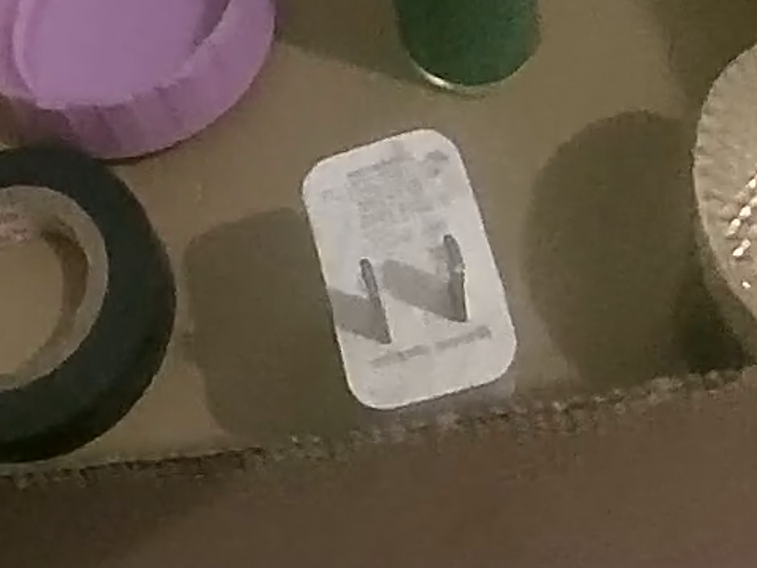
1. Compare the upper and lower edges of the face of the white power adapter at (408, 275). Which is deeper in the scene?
upper
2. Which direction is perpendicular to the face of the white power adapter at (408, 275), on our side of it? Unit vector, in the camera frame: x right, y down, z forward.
x=-0.12, y=-0.37, z=-0.92
